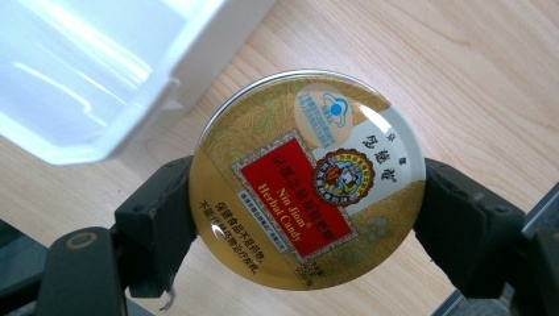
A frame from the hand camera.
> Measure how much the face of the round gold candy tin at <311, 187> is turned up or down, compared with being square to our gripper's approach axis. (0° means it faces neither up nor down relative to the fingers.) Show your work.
Normal (right, down, forward): (0.03, 0.29, -0.96)
Fingers: (-0.01, -0.31, 0.95)
Result: 1° up
